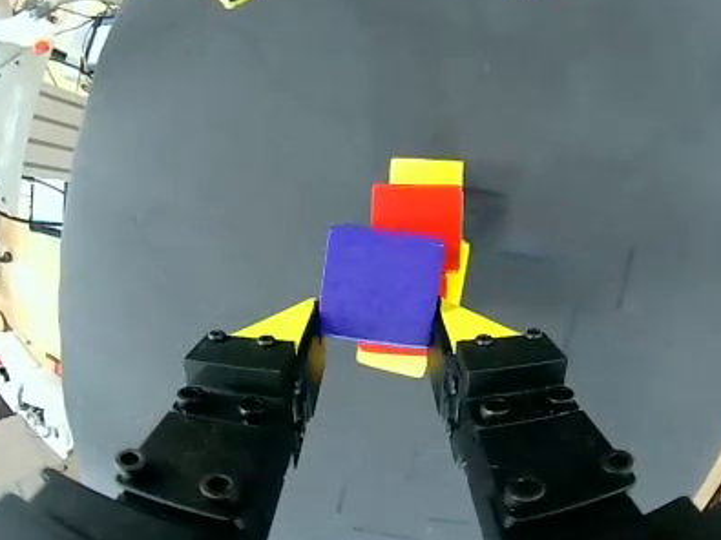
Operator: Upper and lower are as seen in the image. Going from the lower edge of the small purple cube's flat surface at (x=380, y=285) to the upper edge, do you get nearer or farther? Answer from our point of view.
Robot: nearer
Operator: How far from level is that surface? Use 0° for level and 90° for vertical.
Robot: 6 degrees
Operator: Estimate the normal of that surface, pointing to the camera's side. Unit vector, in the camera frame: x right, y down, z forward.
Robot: x=-0.11, y=0.16, z=-0.98
